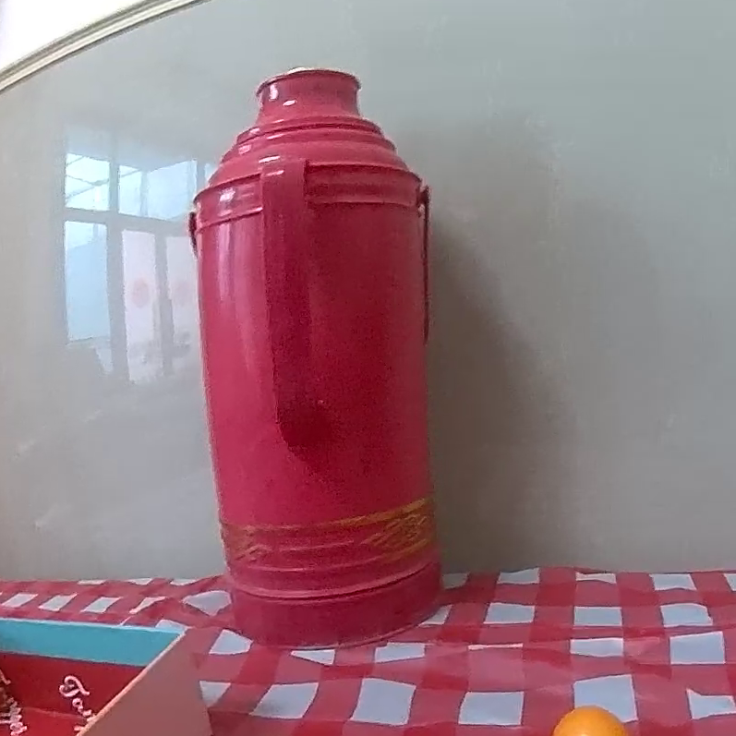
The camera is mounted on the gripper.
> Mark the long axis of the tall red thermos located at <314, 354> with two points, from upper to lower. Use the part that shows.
<329, 68> and <327, 645>
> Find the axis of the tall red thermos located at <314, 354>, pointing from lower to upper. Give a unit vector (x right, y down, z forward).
(-0.01, -1.00, -0.06)
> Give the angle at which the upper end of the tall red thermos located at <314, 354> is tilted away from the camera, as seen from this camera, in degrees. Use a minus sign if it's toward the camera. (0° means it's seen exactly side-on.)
-3
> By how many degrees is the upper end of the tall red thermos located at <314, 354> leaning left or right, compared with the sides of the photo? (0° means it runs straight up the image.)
0°
